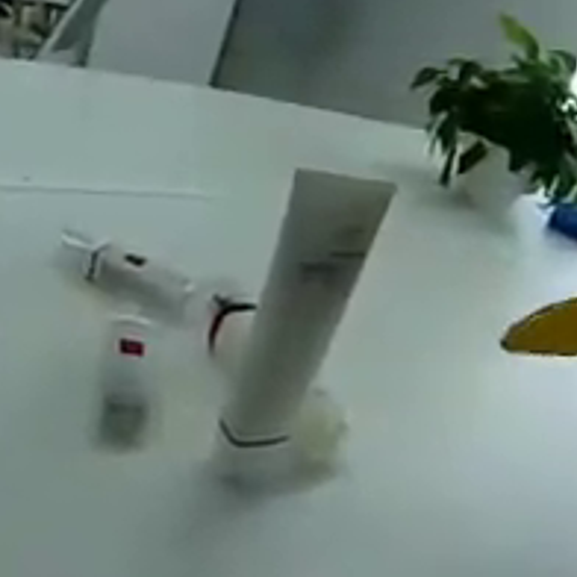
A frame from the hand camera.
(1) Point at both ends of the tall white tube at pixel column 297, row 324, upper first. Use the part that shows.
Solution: column 350, row 169 and column 240, row 478
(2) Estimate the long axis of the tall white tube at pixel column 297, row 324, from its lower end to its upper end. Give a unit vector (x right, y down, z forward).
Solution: (0.29, -0.86, -0.42)
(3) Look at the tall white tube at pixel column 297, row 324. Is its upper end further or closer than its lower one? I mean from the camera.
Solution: closer
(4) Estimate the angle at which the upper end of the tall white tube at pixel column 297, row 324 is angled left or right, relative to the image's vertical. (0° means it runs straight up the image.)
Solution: right by 20 degrees
